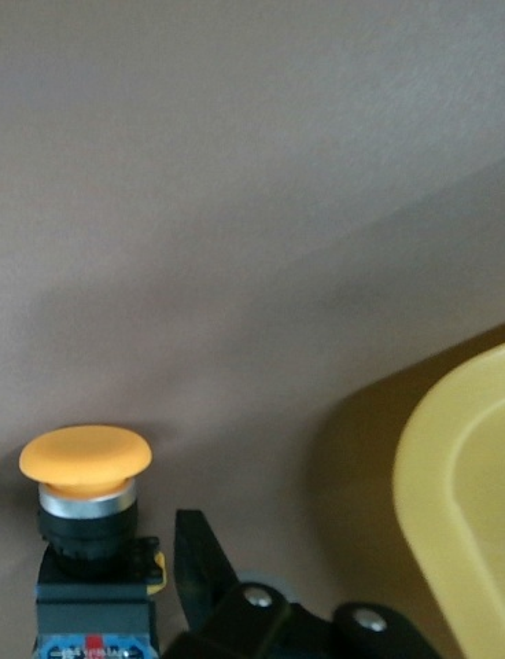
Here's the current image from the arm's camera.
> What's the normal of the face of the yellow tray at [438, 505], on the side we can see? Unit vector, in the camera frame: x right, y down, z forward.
x=0.23, y=0.10, z=-0.97
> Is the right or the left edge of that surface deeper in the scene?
the right edge
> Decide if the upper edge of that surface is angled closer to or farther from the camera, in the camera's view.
closer to the camera
